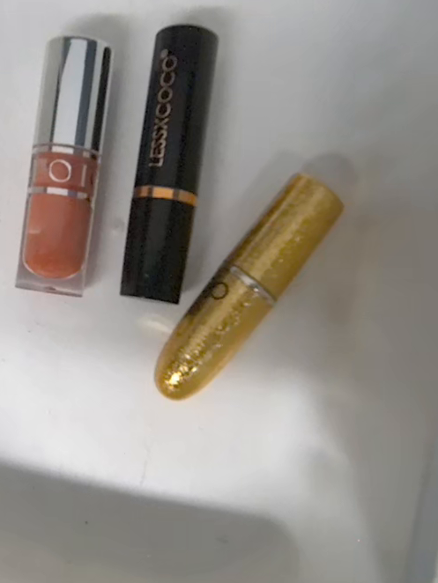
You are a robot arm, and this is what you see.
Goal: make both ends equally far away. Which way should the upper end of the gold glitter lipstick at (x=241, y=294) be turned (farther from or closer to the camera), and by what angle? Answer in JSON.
{"turn": "closer", "degrees": 6}
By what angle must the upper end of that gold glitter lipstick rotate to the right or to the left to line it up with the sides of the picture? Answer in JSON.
{"turn": "left", "degrees": 37}
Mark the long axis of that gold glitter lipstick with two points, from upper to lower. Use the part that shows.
(x=324, y=184) and (x=164, y=395)
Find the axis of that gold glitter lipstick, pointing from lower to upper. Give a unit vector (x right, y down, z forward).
[0.61, -0.79, 0.08]
